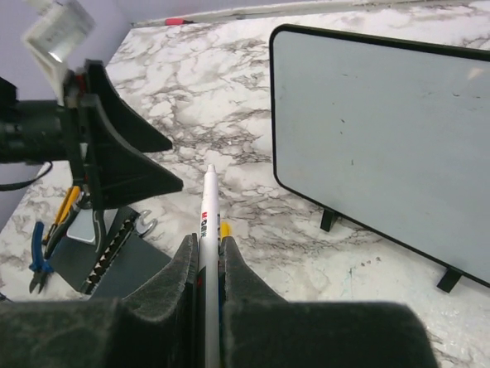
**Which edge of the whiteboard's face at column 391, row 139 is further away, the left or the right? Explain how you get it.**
Normal (right, down, forward): [-0.66, 0.53, -0.53]
Result: Left

